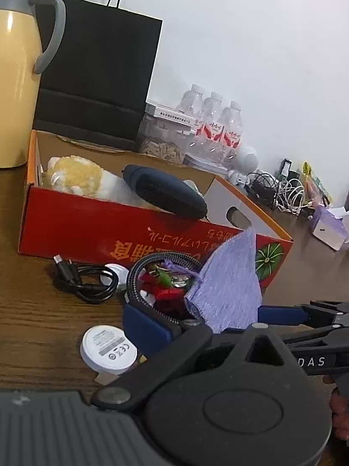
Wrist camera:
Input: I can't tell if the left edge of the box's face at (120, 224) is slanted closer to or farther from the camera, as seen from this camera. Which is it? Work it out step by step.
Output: Normal (right, down, forward): x=0.33, y=0.56, z=-0.76
Result: closer
